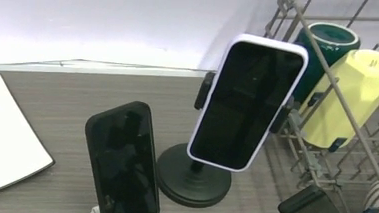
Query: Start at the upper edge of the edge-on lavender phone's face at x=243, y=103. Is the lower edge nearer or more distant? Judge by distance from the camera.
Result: more distant
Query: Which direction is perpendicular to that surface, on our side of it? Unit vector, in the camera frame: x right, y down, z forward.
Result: [-0.16, 0.49, -0.86]
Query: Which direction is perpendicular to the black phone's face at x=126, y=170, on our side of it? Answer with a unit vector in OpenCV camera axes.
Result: [0.59, 0.22, -0.78]
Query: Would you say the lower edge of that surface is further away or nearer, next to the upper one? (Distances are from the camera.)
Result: further away
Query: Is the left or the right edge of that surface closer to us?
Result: left
